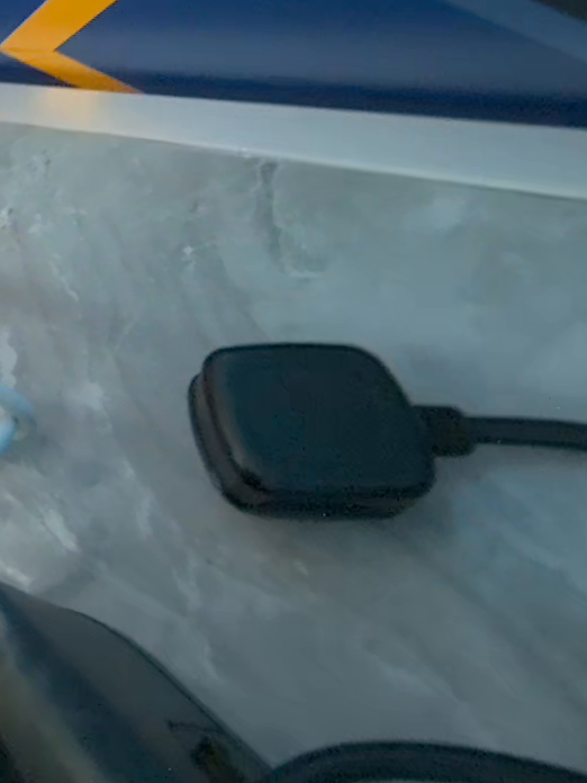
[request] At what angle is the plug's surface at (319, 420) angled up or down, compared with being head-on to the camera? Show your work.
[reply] Normal (right, down, forward): x=0.21, y=-0.39, z=-0.90
Result: up by 22 degrees
